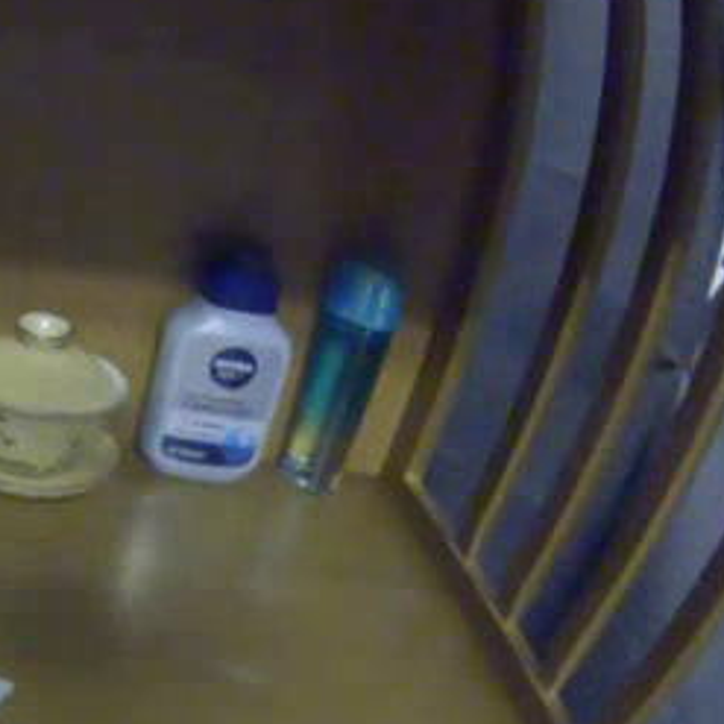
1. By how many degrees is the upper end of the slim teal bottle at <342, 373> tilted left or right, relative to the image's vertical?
18° right
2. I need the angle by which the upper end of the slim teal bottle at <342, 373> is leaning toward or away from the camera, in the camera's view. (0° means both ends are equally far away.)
24° toward
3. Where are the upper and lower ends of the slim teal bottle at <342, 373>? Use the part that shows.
<376, 257> and <301, 489>
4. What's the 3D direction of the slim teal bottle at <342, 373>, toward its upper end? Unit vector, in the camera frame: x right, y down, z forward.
[0.30, -0.88, -0.38]
